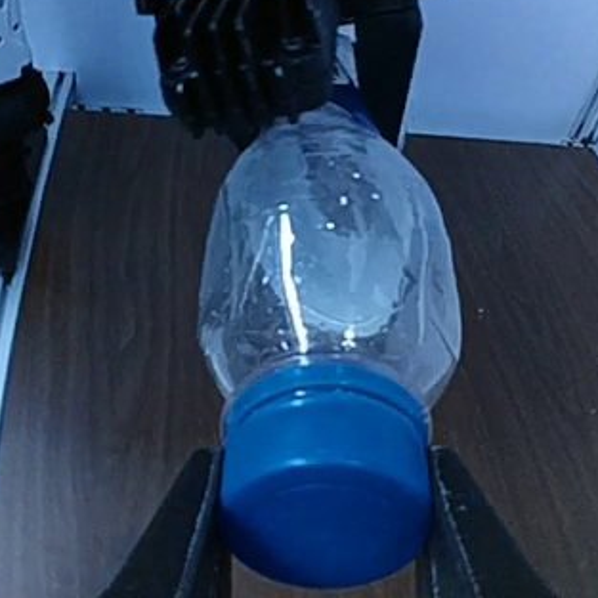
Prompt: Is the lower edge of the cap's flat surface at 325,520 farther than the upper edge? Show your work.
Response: Normal (right, down, forward): x=-0.02, y=0.37, z=-0.93
Result: Yes.

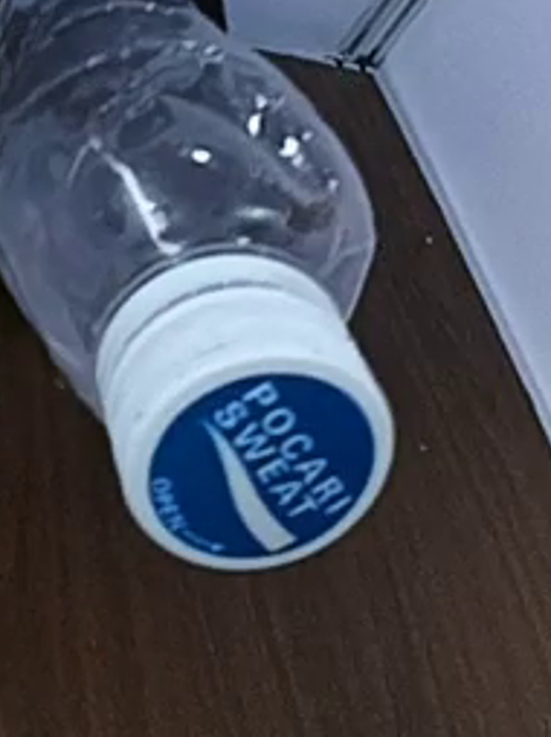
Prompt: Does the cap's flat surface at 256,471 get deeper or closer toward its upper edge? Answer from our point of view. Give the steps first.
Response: Normal (right, down, forward): x=0.22, y=0.48, z=-0.85
Result: Closer.

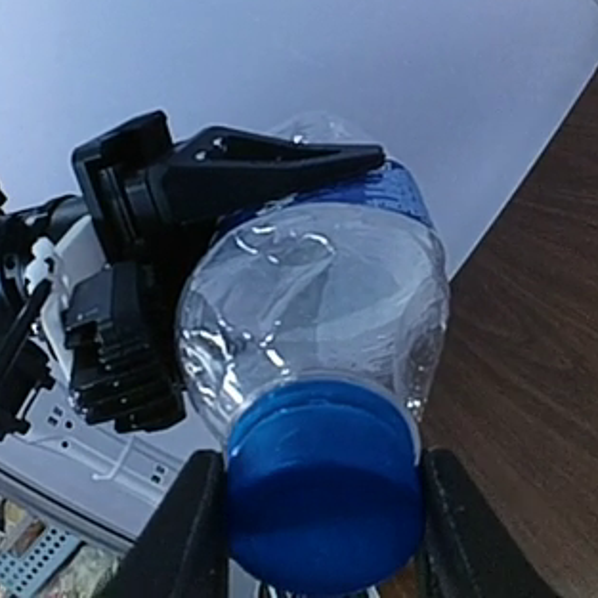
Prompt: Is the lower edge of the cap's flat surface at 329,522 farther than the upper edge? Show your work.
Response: Normal (right, down, forward): x=-0.03, y=0.21, z=-0.98
Result: Yes.

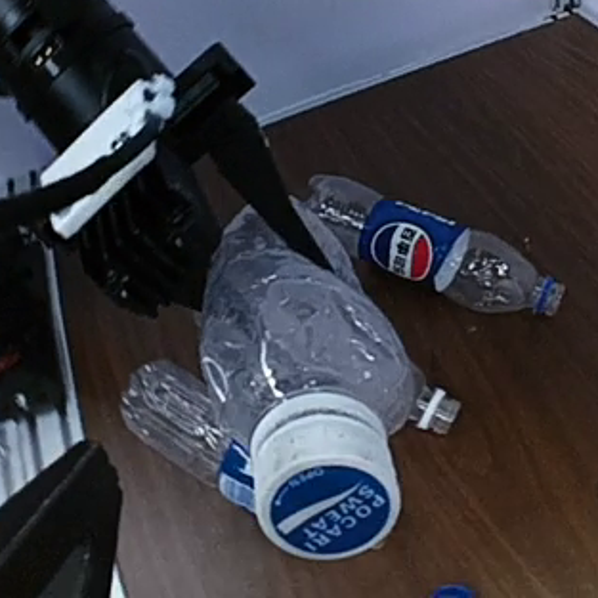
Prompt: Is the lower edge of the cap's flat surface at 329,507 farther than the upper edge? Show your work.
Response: Normal (right, down, forward): x=0.07, y=0.32, z=-0.95
Result: Yes.

